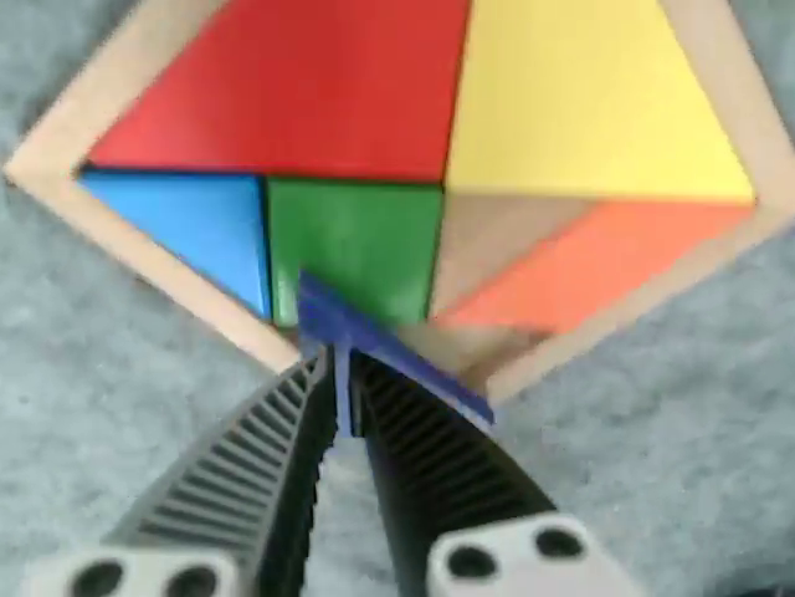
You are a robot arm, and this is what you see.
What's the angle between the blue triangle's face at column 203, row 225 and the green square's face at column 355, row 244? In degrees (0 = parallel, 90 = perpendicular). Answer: 1 deg
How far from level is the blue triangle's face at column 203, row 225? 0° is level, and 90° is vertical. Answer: 2 deg
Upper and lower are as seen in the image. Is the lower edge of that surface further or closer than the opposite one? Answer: further
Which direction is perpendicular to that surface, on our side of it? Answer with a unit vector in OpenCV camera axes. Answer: x=0.02, y=0.62, z=-0.78
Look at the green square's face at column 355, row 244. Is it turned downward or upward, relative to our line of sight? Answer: down
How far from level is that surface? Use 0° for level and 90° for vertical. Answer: 2 deg
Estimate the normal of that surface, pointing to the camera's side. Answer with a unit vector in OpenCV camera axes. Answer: x=0.02, y=0.62, z=-0.78
